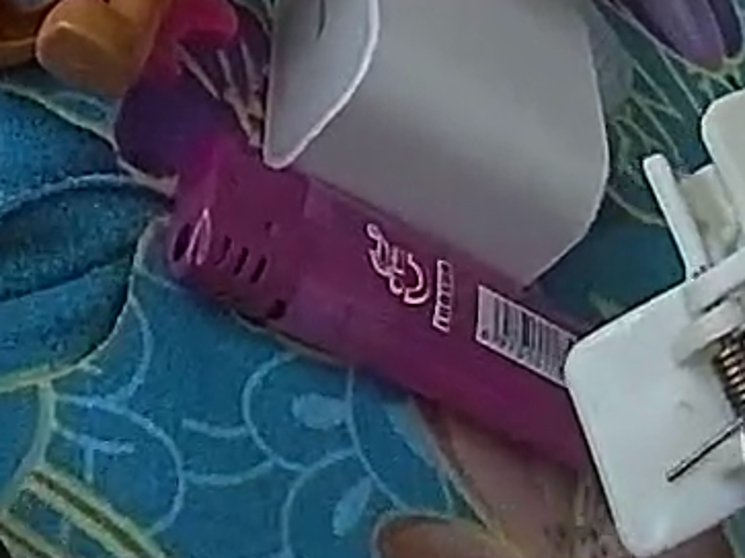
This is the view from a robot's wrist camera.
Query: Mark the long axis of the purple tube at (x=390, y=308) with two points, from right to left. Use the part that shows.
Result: (x=603, y=430) and (x=171, y=192)
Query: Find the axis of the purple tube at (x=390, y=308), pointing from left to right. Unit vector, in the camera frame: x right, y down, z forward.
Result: (0.81, 0.42, 0.42)
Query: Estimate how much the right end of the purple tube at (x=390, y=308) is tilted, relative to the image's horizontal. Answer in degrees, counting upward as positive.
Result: -29
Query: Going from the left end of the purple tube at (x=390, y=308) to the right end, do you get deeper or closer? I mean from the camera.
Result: Deeper
